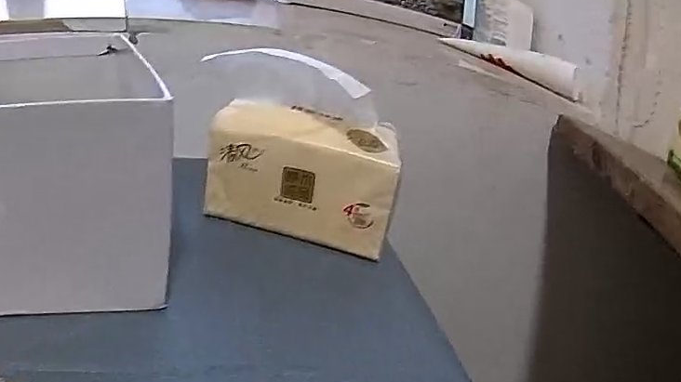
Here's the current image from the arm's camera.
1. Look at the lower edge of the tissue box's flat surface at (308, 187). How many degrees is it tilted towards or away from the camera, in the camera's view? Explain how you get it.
Normal (right, down, forward): x=-0.07, y=0.34, z=-0.94
Result: 20 deg away from the camera.
